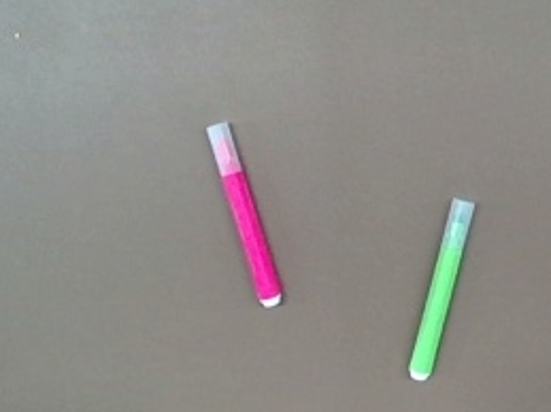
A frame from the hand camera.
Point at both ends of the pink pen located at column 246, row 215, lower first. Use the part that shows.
column 274, row 306 and column 217, row 124
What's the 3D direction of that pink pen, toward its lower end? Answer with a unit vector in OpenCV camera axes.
x=0.29, y=0.96, z=0.04
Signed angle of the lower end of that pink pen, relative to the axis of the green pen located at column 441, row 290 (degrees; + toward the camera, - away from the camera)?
9
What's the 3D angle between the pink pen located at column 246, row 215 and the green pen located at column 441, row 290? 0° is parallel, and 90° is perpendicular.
30 degrees.
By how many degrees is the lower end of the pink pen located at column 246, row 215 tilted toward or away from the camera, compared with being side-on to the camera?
3 degrees away.
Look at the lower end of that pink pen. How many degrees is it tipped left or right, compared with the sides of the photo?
17 degrees right.
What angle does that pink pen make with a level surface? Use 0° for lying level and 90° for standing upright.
1 degree.
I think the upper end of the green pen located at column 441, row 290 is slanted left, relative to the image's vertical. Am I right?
No.
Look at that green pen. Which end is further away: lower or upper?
Lower.
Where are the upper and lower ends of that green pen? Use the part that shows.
column 464, row 200 and column 418, row 380
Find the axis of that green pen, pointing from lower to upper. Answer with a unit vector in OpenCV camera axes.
x=0.20, y=-0.96, z=-0.18
